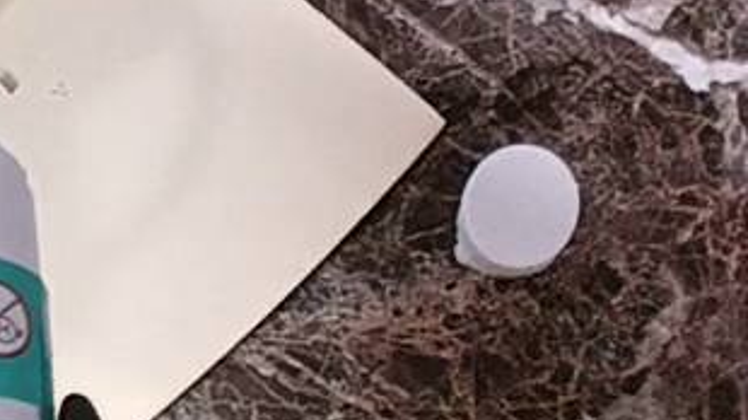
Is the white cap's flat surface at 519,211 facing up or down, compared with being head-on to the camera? Up.
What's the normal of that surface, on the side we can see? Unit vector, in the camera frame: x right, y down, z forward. x=-0.15, y=-0.18, z=-0.97
